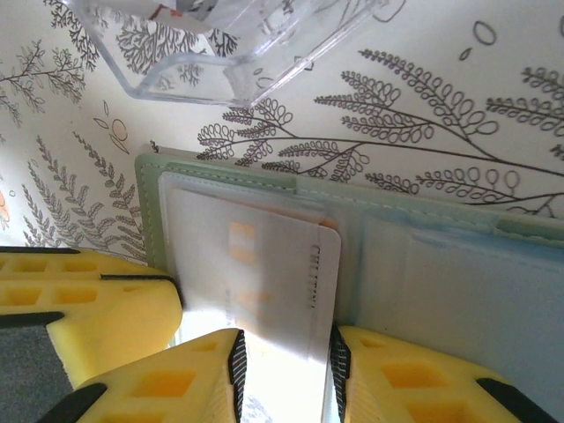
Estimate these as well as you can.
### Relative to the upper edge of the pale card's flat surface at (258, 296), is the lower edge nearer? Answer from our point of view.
No.

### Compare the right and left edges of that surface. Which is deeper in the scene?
The left edge.

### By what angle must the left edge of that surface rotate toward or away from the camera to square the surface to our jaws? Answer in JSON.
{"turn": "toward", "degrees": 32}

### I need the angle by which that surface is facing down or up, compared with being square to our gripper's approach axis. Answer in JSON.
{"direction": "up", "degrees": 5}

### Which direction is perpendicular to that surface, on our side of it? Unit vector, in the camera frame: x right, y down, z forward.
(-0.53, 0.29, -0.80)

